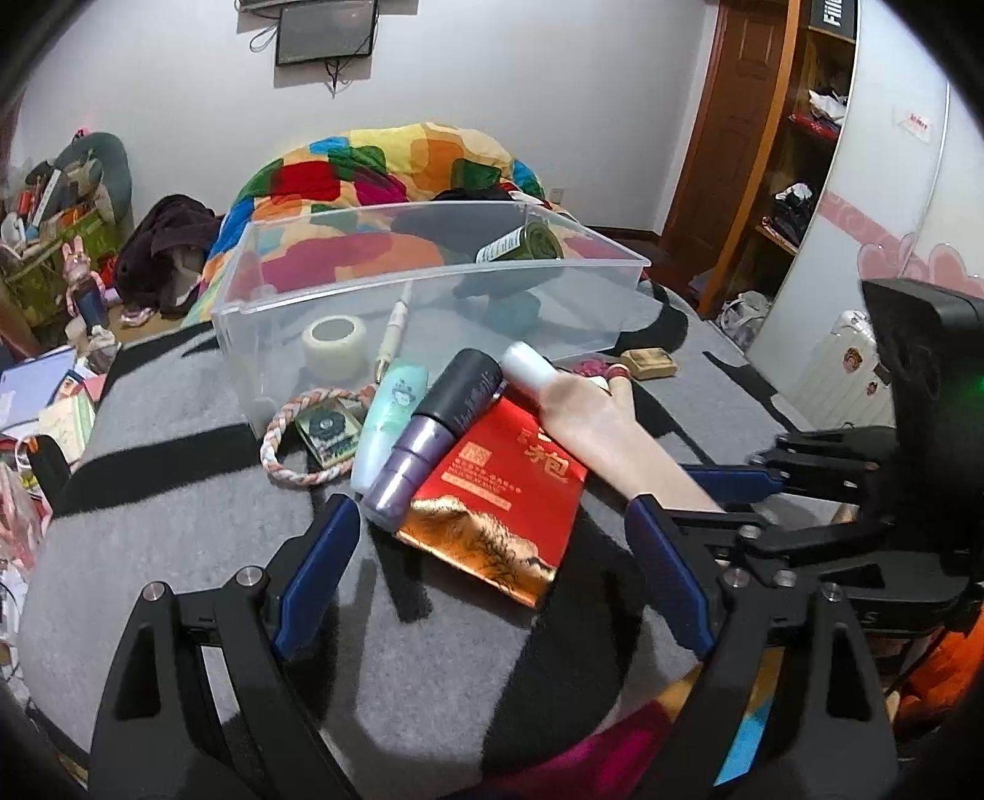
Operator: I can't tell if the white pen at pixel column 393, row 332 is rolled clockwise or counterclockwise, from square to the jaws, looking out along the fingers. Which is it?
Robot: CW
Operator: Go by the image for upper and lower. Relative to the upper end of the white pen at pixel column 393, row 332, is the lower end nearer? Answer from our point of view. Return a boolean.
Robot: False
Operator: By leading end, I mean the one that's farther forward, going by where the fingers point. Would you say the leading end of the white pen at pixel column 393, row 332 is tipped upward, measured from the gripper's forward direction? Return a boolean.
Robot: False
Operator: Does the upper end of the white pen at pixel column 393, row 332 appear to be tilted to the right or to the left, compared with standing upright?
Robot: Right
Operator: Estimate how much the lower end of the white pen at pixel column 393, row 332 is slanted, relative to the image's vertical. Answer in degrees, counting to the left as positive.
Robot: 18
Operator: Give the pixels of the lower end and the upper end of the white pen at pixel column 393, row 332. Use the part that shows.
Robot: column 377, row 384 and column 411, row 281
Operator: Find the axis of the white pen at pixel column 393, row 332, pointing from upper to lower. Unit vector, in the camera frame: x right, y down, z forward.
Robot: [-0.40, 0.76, 0.52]
